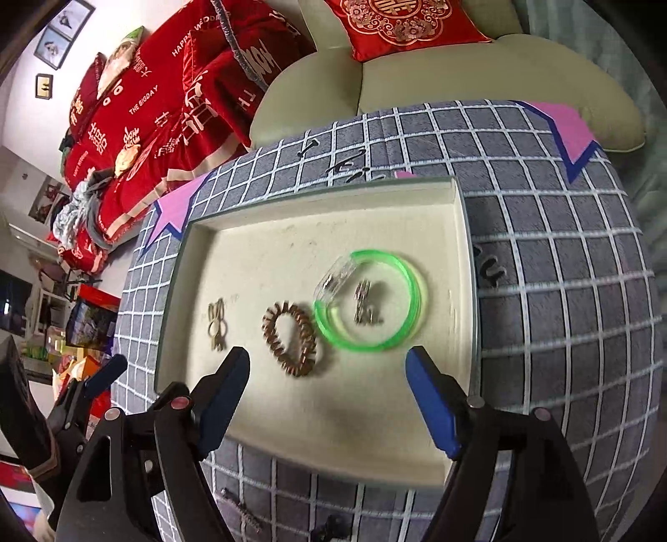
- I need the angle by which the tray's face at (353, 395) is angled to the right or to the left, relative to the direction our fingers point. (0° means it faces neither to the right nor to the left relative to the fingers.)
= 27 deg left
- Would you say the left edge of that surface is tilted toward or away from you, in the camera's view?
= Away
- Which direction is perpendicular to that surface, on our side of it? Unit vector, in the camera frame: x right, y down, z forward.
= [-0.36, -0.34, -0.87]
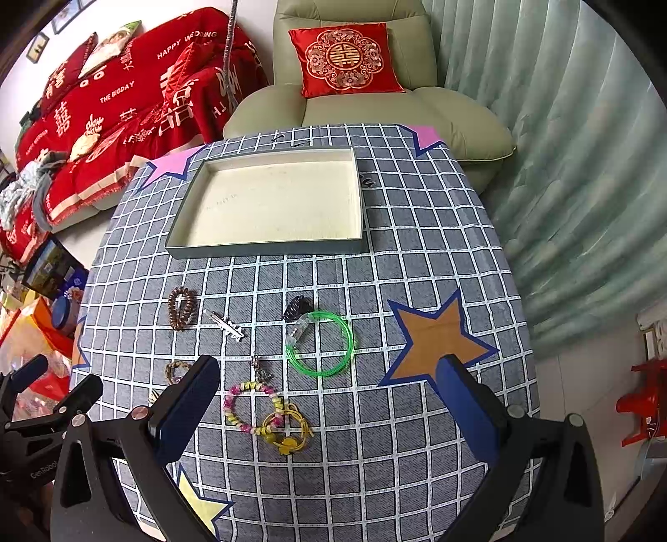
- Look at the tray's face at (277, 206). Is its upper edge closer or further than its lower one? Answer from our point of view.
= Further
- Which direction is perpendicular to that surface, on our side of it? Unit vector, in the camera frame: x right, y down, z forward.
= [-0.01, -0.48, -0.88]
